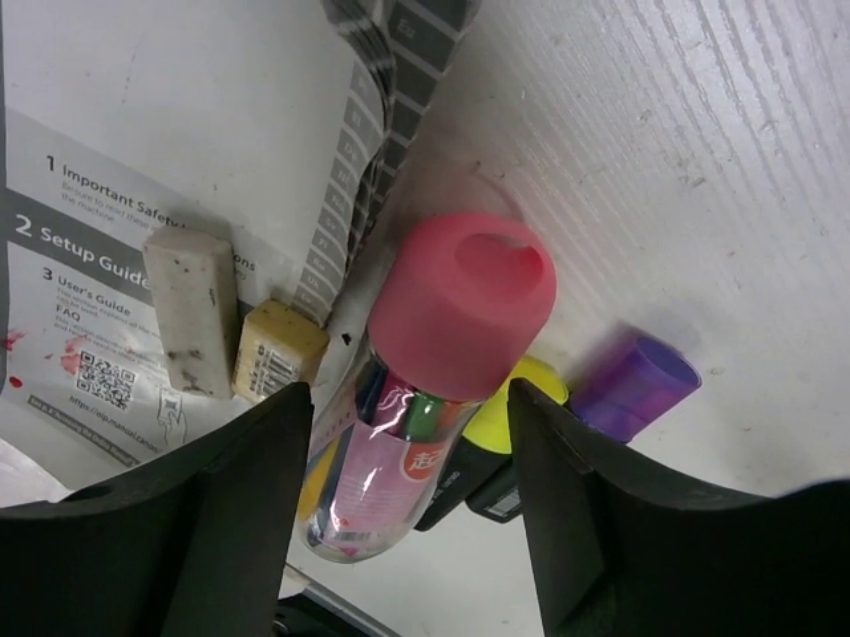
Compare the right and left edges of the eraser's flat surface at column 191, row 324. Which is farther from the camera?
The left edge.
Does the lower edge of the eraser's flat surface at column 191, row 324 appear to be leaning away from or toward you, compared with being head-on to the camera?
Away from me.
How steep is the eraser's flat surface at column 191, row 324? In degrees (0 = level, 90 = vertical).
2 degrees.
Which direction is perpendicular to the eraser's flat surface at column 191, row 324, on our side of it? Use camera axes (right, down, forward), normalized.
(-0.13, 0.59, -0.80)
